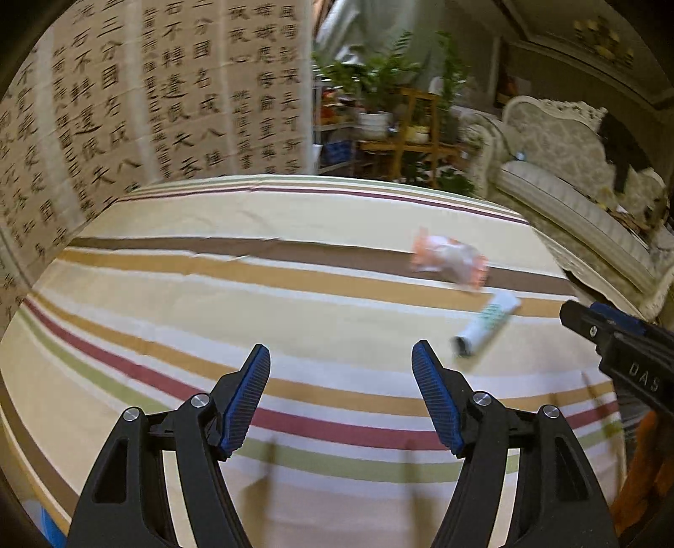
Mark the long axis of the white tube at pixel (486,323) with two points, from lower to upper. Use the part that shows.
(457,353) and (512,292)
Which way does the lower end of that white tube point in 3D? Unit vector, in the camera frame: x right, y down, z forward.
[-0.79, 0.27, -0.54]
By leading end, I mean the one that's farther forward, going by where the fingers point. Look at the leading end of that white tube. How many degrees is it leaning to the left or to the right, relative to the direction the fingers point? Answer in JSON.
{"direction": "right", "degrees": 53}
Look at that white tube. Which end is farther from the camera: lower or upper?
the upper end
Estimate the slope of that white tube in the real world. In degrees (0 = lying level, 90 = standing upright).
9 deg
